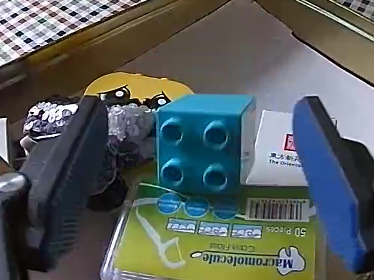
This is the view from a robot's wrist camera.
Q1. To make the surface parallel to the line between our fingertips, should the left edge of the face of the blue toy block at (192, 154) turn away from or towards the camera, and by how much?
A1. Turn it 13 degrees towards the camera

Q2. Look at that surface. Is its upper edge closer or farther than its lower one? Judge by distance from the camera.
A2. Closer

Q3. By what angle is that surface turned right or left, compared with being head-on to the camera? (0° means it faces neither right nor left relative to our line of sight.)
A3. 15 degrees left

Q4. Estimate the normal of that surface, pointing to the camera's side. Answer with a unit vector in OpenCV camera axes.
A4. [-0.25, 0.41, -0.88]

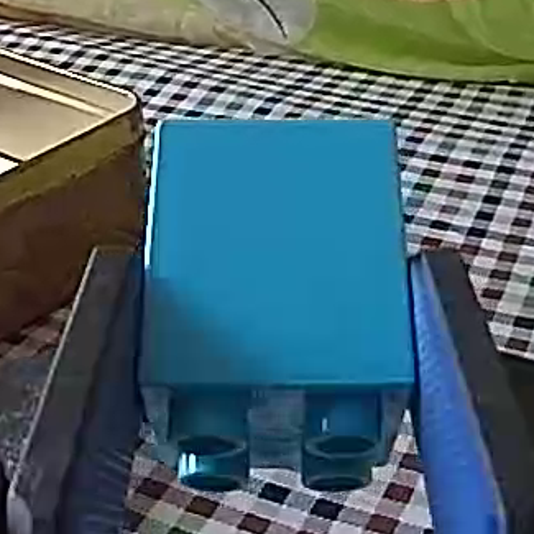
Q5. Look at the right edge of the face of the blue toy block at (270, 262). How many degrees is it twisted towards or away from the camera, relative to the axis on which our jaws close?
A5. 2 degrees towards the camera

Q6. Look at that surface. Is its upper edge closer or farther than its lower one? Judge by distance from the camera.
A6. Farther

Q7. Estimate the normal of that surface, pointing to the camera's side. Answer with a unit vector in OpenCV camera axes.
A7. [-0.03, -0.49, -0.87]

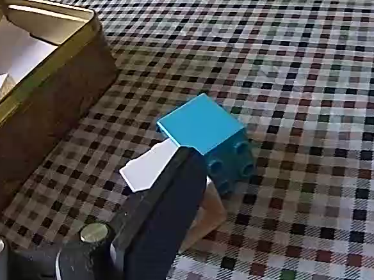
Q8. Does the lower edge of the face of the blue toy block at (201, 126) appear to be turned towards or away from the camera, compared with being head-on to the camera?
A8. Towards the camera

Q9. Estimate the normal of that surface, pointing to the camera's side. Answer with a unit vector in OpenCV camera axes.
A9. [-0.28, -0.66, -0.69]

